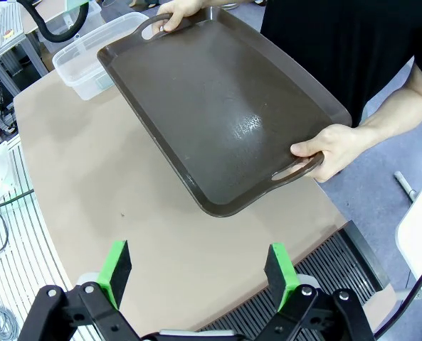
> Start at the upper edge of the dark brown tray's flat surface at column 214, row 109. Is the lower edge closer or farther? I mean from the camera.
closer
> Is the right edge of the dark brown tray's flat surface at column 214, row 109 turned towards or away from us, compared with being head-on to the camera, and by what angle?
2° away from us
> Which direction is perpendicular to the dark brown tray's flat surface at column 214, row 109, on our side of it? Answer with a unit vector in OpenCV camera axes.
x=0.02, y=-0.39, z=-0.92
